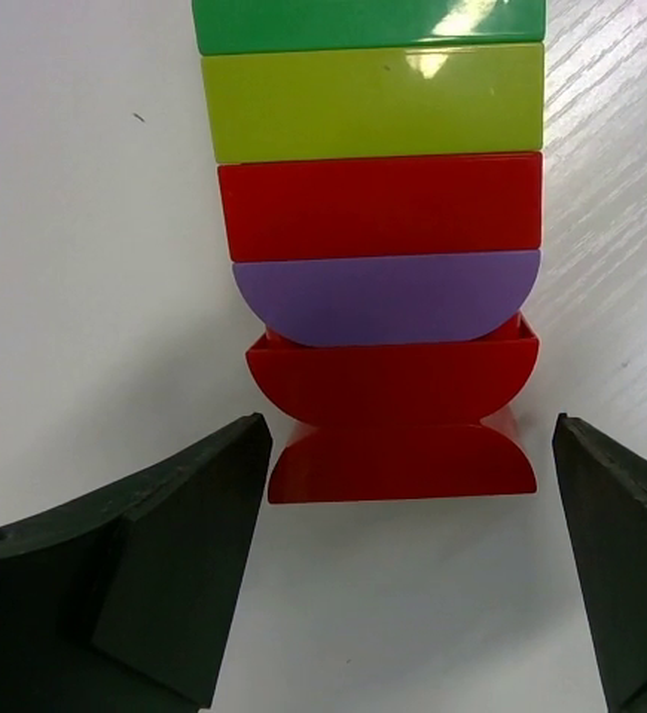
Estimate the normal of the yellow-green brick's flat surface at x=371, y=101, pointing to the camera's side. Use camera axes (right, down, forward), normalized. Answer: [-0.18, 0.34, -0.92]
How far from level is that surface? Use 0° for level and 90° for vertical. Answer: 7 degrees
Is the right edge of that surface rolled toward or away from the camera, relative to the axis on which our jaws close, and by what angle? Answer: 0 degrees
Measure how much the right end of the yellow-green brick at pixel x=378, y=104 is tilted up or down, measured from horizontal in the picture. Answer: 2 degrees up
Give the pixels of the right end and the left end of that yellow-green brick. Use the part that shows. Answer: x=543, y=99 and x=207, y=111
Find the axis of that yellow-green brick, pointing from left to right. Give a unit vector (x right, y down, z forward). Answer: [0.98, -0.03, -0.20]
